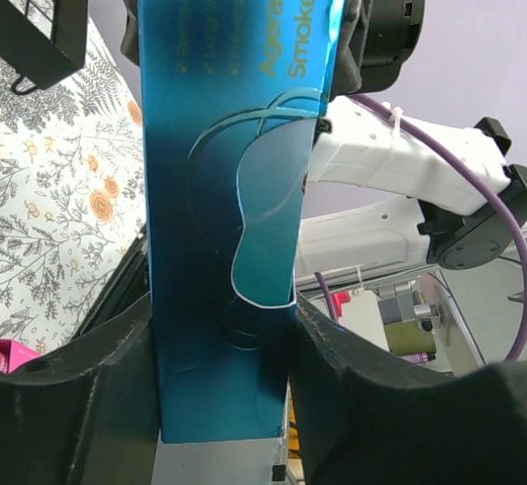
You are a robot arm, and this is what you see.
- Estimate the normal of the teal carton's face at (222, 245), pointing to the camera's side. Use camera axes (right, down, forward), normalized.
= (0.13, 0.39, -0.91)
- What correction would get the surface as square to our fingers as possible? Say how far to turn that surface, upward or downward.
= Turn it downward by 27 degrees.
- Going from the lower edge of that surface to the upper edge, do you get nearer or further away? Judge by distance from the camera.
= Nearer.
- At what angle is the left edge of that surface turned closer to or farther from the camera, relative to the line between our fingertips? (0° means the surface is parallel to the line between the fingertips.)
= Closer to the camera by 3 degrees.
